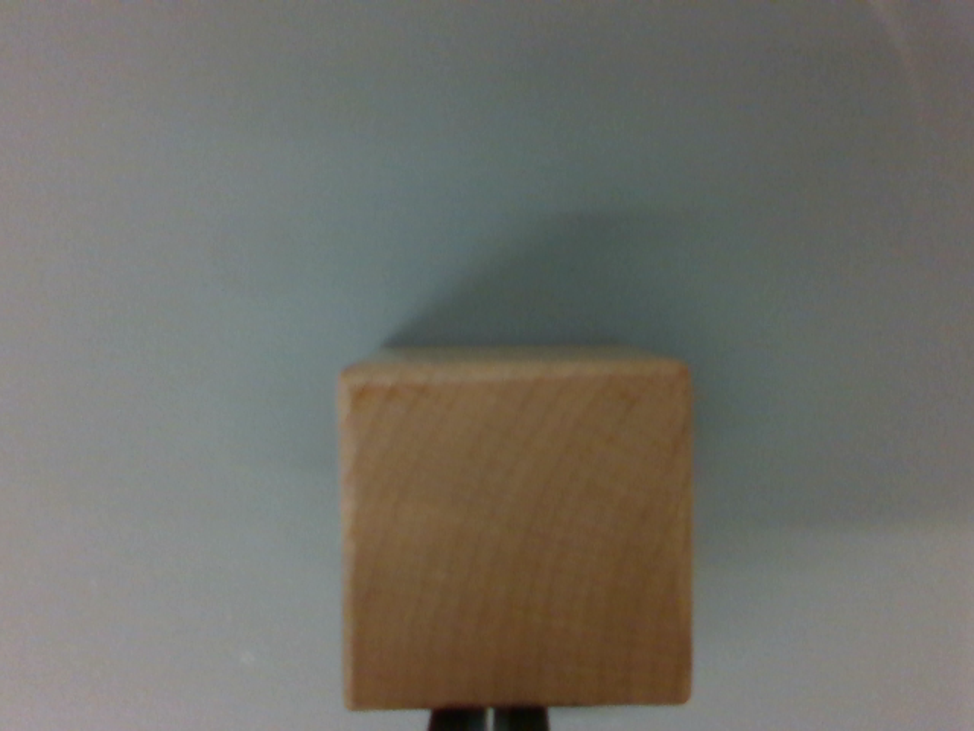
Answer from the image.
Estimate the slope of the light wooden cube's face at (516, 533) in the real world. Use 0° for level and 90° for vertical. 1 degree
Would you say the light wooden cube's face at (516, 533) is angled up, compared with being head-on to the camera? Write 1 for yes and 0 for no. 0
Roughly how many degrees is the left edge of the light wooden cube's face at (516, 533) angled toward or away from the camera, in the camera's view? 2 degrees toward
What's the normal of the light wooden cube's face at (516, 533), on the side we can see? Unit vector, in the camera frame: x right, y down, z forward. x=0.01, y=0.08, z=-1.00
